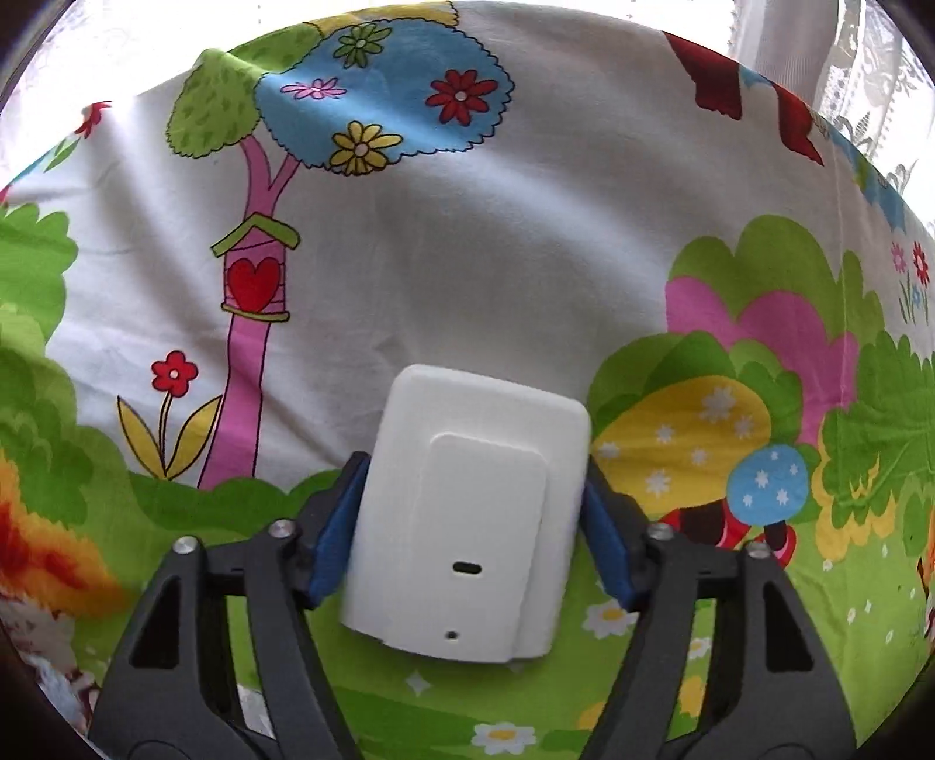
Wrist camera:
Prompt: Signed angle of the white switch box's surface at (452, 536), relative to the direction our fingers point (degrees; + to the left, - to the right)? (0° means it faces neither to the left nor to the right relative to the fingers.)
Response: -6

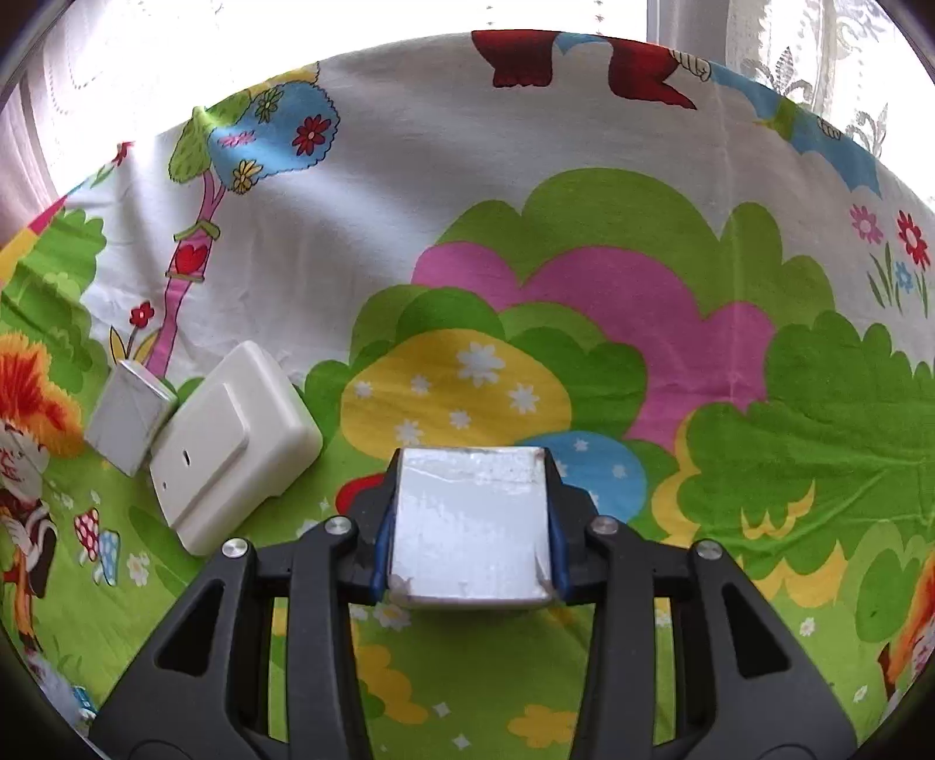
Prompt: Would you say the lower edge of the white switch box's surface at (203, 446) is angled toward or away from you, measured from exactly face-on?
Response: toward

